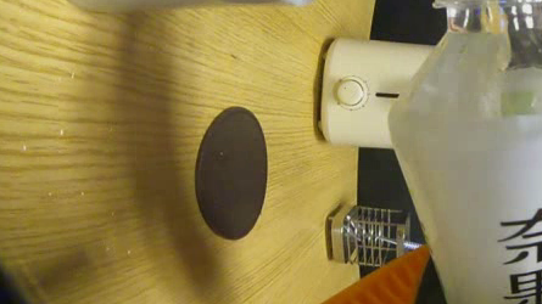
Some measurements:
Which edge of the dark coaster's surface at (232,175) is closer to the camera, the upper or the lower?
Upper
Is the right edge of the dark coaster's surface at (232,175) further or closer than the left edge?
Further
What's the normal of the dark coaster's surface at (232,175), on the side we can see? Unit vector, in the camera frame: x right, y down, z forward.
[0.87, 0.09, -0.48]
